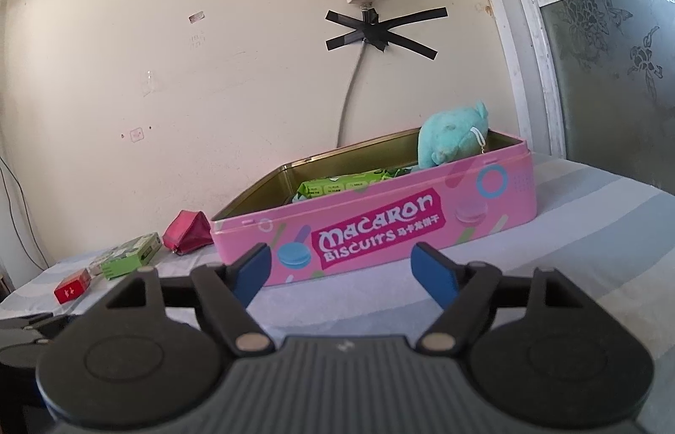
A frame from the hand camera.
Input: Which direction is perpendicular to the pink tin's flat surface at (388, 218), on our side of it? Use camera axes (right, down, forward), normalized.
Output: (-0.07, 0.35, -0.93)
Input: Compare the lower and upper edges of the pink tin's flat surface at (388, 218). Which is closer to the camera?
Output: Upper.
